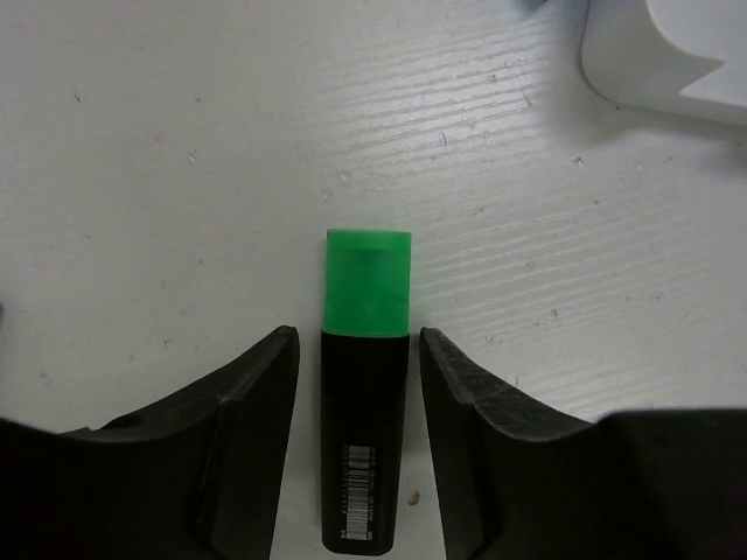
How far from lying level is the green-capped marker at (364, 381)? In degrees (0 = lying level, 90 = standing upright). 2 deg.
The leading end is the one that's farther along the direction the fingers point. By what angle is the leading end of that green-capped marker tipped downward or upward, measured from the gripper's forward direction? Up by 44 deg.
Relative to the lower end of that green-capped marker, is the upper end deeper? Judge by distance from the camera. No.
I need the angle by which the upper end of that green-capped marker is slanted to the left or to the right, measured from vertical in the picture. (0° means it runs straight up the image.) Right by 3 deg.
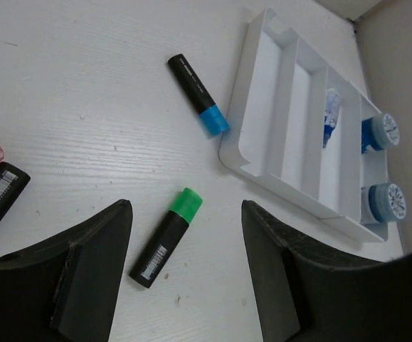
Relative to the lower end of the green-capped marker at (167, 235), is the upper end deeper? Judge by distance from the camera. Yes.
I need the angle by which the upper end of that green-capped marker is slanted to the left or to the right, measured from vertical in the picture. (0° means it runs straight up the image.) Right by 32 deg.
